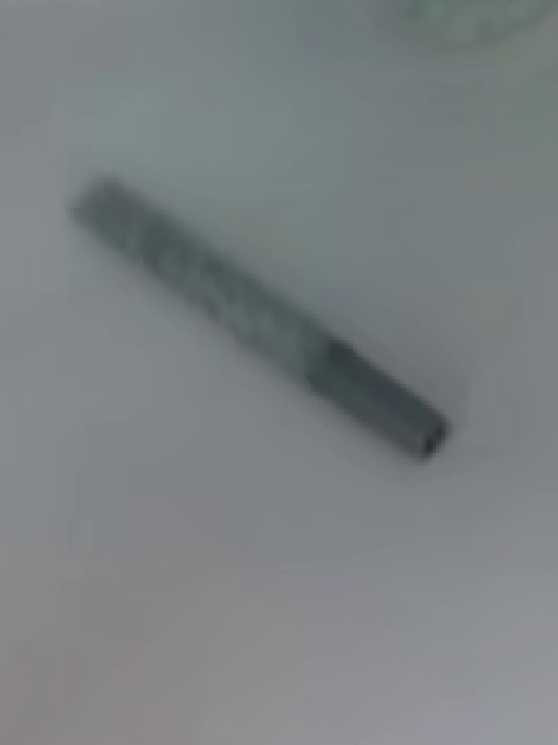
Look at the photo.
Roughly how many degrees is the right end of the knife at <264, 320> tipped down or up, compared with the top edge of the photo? Down by 35°.
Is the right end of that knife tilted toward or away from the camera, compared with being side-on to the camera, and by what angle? Toward the camera by 28°.
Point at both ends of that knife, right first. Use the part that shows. <441, 445> and <82, 191>
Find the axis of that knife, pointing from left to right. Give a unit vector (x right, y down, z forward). x=0.72, y=0.53, z=-0.44
